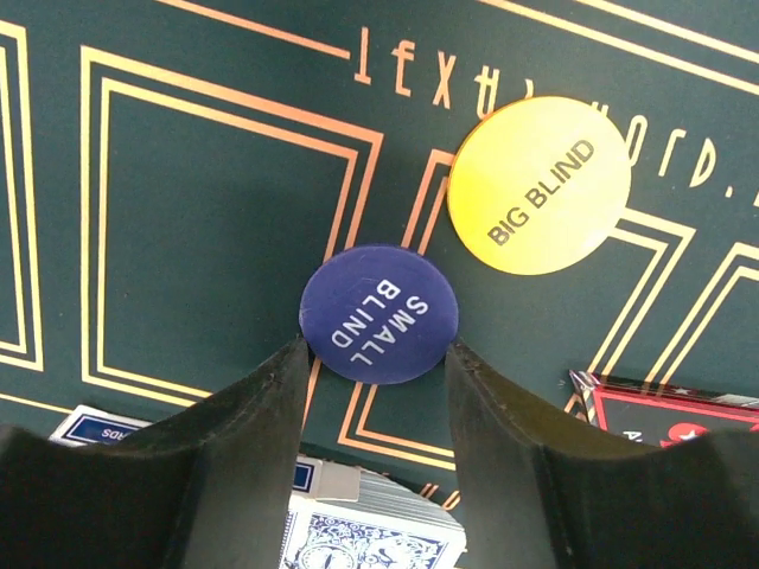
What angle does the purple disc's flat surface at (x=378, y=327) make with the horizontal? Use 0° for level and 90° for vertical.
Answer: 1 degree
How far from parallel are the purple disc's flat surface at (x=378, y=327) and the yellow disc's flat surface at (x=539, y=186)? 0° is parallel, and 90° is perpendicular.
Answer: 2 degrees
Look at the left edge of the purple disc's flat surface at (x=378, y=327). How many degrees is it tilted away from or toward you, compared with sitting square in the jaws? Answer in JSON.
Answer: {"direction": "away", "degrees": 3}
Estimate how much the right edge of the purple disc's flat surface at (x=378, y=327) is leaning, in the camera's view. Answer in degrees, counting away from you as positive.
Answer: -4
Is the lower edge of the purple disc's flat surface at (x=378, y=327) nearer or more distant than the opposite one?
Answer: More distant
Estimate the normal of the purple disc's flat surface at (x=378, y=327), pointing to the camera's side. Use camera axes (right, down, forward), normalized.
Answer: (-0.05, 0.42, -0.90)
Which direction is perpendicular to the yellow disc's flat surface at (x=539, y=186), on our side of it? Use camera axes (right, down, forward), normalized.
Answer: (-0.03, 0.40, -0.91)
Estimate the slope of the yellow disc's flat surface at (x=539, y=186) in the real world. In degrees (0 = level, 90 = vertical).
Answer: 1 degree
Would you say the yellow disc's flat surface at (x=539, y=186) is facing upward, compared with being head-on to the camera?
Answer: No
